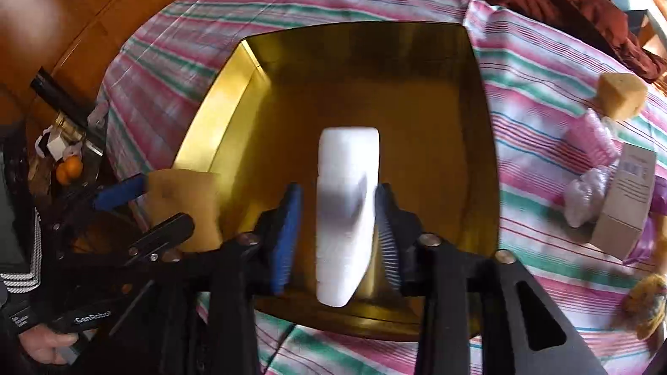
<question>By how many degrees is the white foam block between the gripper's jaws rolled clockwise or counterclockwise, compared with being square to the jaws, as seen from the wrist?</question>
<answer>4 degrees CW</answer>
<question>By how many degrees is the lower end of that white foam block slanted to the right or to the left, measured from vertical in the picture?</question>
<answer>5 degrees left</answer>
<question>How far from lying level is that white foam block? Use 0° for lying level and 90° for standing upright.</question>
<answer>28 degrees</answer>
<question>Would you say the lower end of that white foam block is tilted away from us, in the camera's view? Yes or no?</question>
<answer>yes</answer>
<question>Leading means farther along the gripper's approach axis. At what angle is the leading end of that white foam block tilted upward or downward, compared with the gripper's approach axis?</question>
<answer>71 degrees up</answer>
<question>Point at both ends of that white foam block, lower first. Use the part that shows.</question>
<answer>(335, 307) and (351, 126)</answer>
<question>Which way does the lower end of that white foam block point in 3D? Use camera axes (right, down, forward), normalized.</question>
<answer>(-0.07, 0.98, 0.18)</answer>
